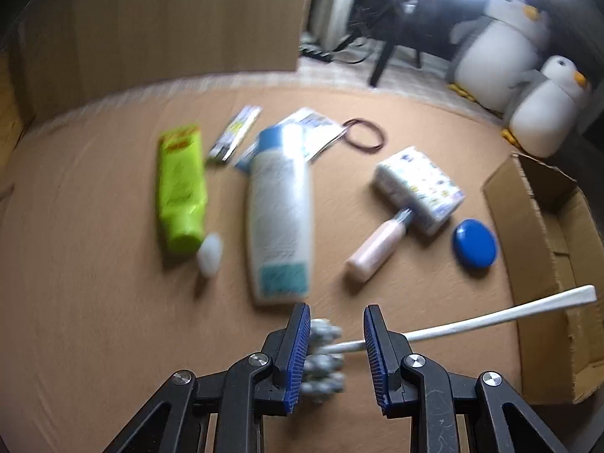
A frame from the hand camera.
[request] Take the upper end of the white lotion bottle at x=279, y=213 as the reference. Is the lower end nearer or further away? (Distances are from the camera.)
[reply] Nearer.
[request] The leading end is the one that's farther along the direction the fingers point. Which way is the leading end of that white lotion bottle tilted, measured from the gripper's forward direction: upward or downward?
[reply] Up.
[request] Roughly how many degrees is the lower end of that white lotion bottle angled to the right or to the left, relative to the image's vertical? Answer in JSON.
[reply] {"direction": "none", "degrees": 0}
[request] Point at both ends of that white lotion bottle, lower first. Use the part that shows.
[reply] x=282, y=304 and x=280, y=123
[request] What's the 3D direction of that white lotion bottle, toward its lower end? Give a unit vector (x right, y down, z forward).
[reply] (0.05, 0.93, -0.38)
